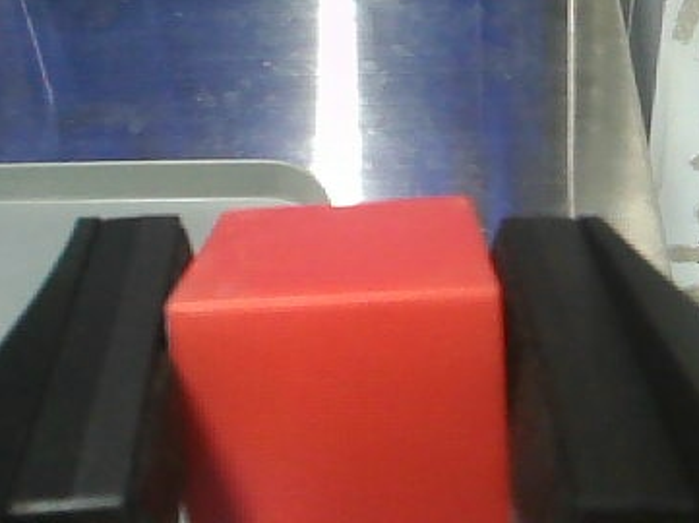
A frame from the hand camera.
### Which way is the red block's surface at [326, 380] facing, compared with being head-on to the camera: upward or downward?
Downward

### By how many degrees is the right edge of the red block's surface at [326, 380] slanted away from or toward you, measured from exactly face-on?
Away from me by 2°

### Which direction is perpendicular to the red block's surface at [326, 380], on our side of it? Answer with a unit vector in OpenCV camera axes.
[0.05, 0.48, -0.88]

